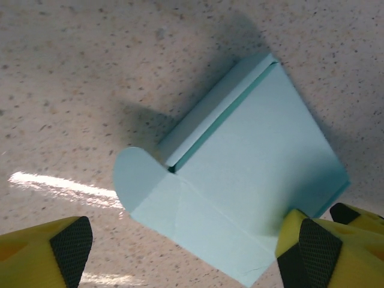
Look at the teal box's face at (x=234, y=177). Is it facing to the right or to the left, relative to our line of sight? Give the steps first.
Normal (right, down, forward): x=0.32, y=0.28, z=-0.90
Result: To the right.

